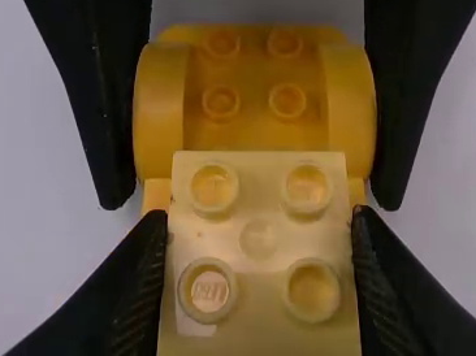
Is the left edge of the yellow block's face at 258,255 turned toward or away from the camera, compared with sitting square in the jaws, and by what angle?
toward by 1 degree
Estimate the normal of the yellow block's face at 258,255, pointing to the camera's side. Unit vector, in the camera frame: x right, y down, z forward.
(-0.02, -0.24, -0.97)
